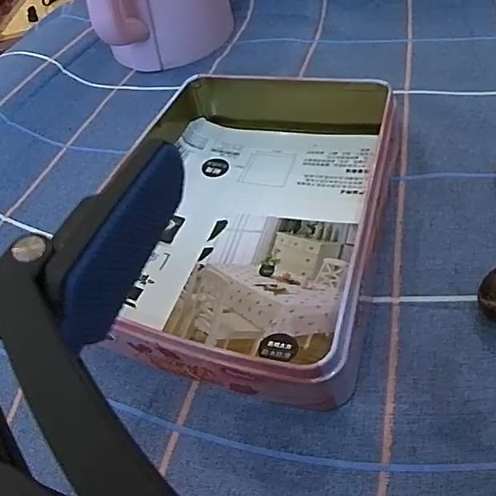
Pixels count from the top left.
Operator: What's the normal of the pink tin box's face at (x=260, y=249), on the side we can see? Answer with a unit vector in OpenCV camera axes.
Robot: (-0.22, -0.61, -0.76)
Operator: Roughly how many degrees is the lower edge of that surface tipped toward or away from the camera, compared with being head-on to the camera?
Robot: Toward by 39 deg
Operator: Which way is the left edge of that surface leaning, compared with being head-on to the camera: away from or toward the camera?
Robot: Away
